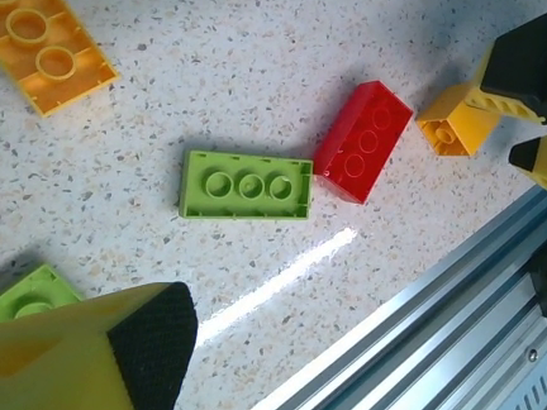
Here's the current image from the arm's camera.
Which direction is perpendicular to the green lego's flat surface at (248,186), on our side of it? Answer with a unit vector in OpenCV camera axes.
x=0.42, y=0.12, z=-0.90
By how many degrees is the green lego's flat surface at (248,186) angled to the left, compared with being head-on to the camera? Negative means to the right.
-22
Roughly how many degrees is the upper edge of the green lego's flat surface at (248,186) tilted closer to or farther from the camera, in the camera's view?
Closer by 6°
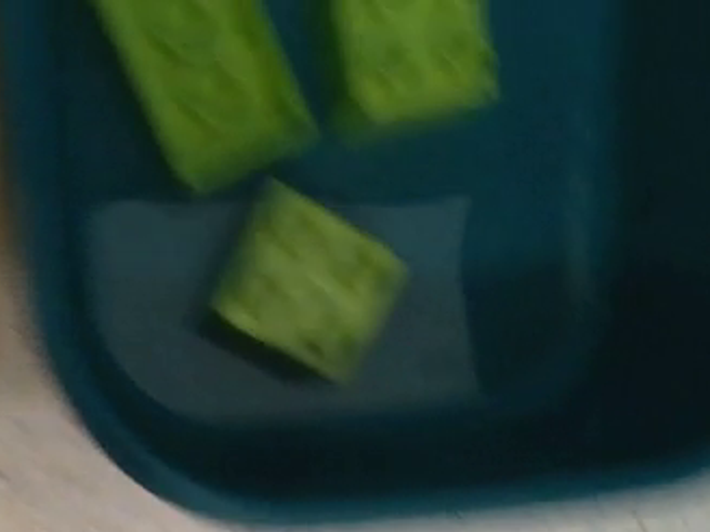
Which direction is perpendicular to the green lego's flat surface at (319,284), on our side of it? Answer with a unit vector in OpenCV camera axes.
x=0.37, y=-0.14, z=-0.92
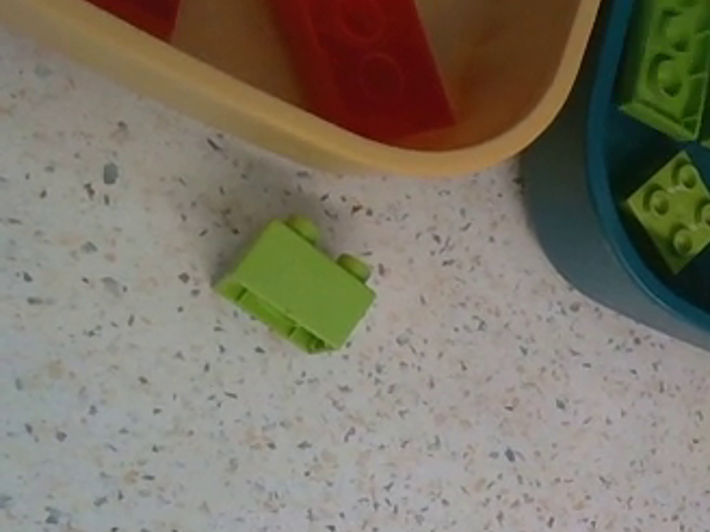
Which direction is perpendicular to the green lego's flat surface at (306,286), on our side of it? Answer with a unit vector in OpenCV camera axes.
x=0.26, y=-0.10, z=-0.96
